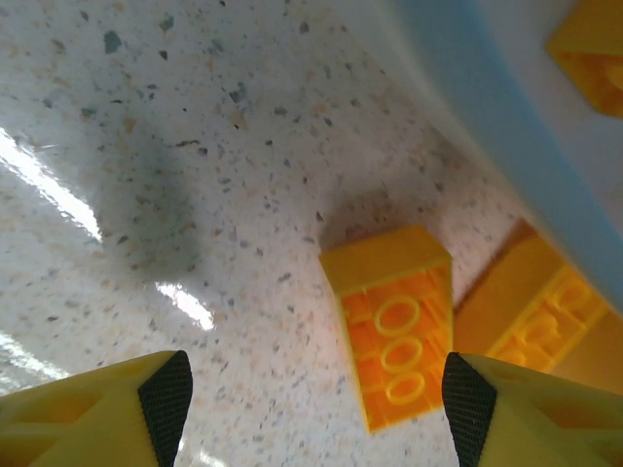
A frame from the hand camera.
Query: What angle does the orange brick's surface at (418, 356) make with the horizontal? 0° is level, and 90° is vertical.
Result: 2 deg.
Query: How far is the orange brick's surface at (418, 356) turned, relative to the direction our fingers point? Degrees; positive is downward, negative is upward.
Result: 1
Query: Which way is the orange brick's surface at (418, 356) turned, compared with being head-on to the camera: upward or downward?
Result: Down.
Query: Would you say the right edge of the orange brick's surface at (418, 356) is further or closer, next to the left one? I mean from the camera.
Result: Further.
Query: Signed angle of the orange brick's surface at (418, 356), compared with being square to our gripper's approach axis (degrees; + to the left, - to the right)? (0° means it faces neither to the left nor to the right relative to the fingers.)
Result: -13
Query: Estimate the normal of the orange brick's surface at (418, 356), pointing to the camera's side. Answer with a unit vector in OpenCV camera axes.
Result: (0.21, 0.46, -0.86)
